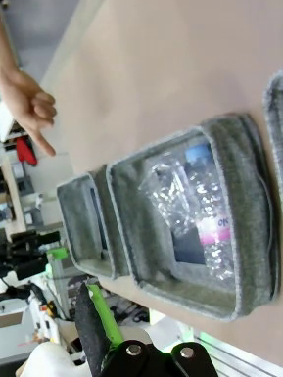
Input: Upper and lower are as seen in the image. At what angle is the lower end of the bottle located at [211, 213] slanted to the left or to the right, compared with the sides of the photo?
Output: 12° right
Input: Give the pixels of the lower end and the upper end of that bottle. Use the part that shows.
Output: [222, 281] and [194, 145]
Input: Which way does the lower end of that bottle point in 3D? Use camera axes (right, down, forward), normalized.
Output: x=0.22, y=0.96, z=-0.16
